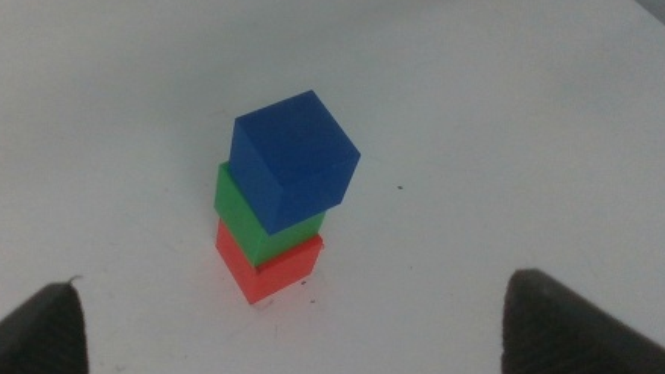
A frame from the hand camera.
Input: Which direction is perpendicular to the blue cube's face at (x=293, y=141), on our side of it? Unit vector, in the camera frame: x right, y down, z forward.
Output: (0.20, -0.49, -0.85)
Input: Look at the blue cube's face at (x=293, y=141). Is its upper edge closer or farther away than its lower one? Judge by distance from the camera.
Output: farther away
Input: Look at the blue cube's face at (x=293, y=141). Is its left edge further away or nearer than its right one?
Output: nearer
